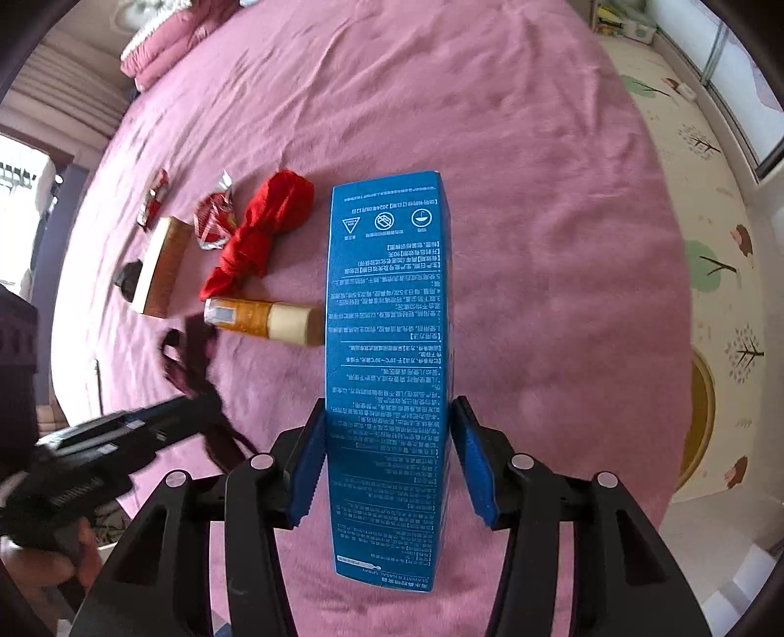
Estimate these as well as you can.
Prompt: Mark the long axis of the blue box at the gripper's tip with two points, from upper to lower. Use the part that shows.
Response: (387, 170) and (390, 592)

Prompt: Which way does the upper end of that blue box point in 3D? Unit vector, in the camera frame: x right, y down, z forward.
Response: [-0.01, -0.99, 0.11]

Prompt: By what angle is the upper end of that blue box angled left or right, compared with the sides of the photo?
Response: 0°

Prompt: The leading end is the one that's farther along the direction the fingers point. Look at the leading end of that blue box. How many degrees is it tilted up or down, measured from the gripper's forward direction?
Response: 71° up

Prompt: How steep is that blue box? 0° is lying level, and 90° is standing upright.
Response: 2°

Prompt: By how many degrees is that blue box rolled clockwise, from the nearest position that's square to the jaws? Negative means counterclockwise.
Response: -1

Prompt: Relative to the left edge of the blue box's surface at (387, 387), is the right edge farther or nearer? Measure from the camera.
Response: nearer

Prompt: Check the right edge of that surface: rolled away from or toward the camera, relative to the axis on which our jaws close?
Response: toward the camera

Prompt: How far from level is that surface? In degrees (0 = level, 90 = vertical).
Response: 2°

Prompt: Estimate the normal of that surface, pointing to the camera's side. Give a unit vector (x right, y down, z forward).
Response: [-0.30, -0.11, -0.95]

